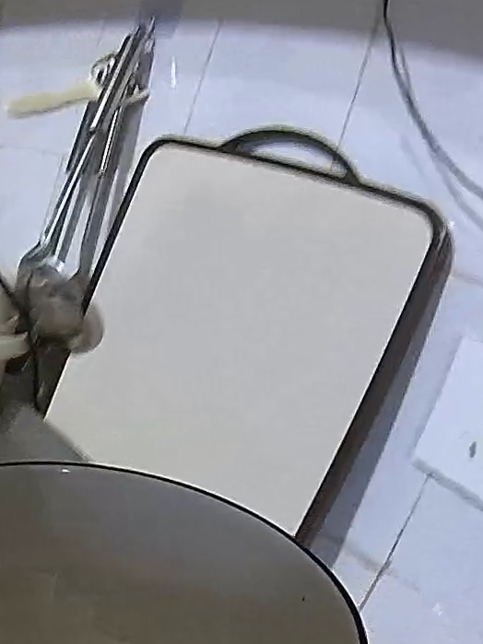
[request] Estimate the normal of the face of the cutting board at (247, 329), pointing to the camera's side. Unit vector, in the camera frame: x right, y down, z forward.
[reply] [-0.53, -0.23, -0.82]
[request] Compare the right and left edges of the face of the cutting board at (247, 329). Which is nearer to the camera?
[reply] right
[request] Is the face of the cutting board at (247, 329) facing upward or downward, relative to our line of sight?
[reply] up
